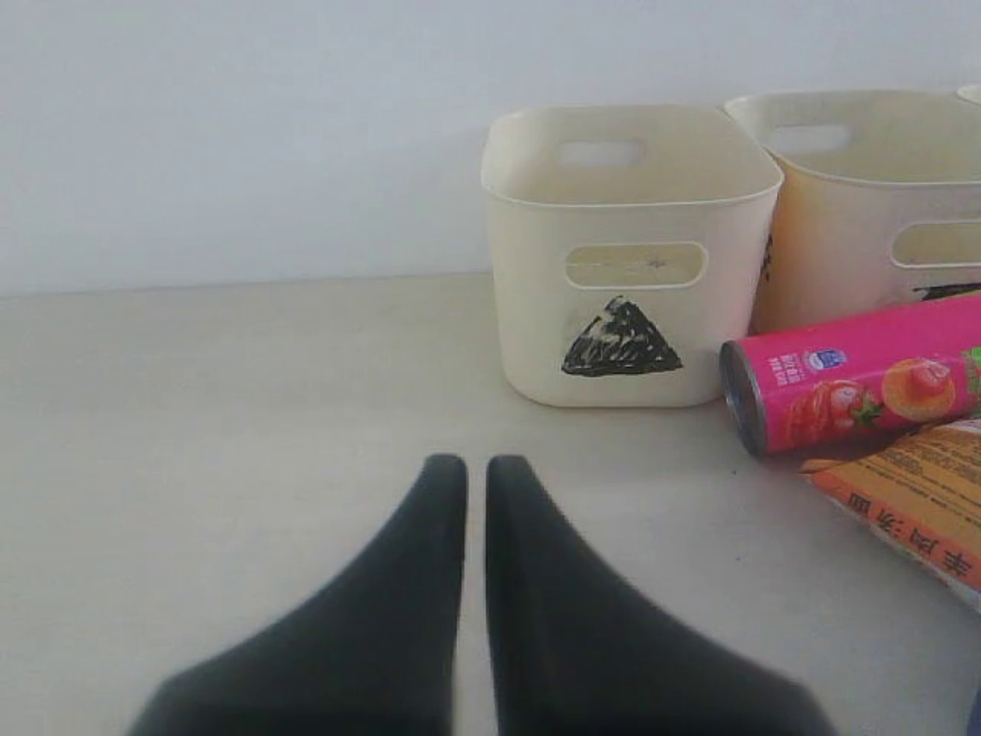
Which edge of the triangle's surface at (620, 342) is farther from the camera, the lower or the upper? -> The lower edge.
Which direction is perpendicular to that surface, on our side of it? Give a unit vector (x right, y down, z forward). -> [-0.01, 0.60, -0.80]
